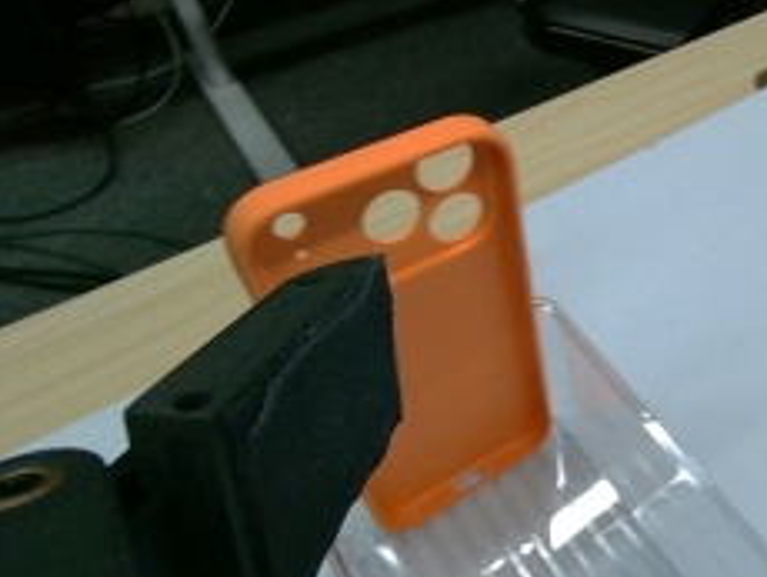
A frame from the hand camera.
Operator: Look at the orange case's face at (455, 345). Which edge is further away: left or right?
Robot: the right edge
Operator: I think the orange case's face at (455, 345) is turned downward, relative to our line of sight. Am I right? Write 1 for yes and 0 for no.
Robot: 1
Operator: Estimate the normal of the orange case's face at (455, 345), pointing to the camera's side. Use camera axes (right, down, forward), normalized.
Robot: (0.33, 0.59, -0.74)
